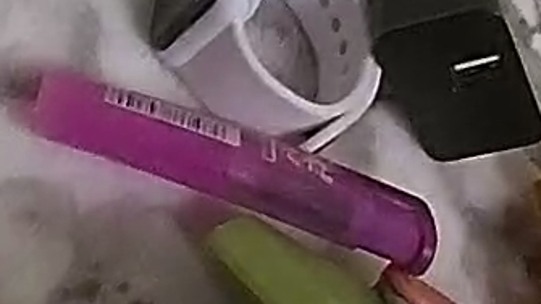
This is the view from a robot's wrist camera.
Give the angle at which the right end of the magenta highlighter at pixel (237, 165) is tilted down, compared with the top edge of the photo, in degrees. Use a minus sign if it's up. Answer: 21
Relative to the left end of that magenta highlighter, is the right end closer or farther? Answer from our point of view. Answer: Farther.
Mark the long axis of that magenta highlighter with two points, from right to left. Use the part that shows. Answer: (436, 247) and (33, 96)
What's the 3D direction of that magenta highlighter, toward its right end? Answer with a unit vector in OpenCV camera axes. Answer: [0.93, 0.33, 0.16]
